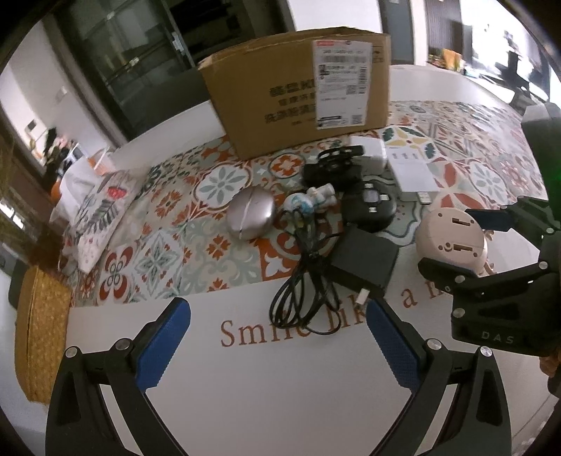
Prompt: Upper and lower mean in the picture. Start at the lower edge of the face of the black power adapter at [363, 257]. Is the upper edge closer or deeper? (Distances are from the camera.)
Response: Deeper

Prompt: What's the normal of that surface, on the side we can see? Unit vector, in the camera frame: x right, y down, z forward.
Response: (-0.15, -0.58, -0.80)

